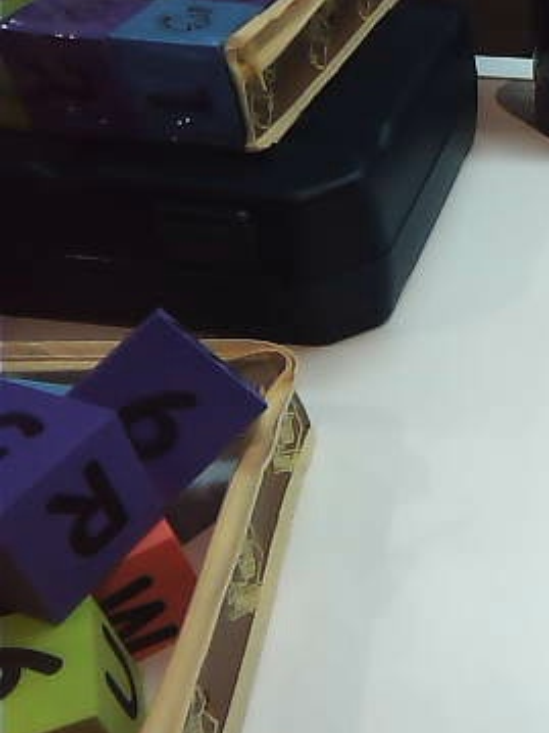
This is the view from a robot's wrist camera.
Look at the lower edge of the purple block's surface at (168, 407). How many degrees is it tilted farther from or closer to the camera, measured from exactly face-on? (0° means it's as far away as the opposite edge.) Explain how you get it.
Normal (right, down, forward): x=0.12, y=0.08, z=-0.99
Result: farther from the camera by 7°
